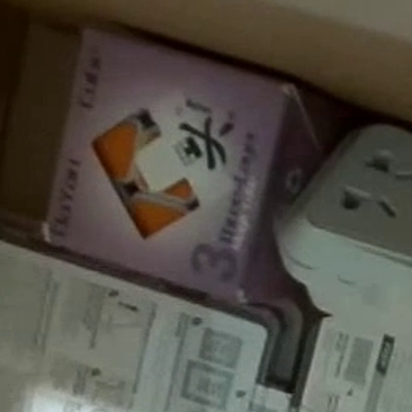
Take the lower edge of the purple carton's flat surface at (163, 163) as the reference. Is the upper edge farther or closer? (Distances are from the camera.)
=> farther
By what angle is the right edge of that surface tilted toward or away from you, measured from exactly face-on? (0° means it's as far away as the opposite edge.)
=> toward by 27 degrees
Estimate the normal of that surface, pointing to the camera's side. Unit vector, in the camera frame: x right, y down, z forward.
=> [-0.43, -0.12, -0.90]
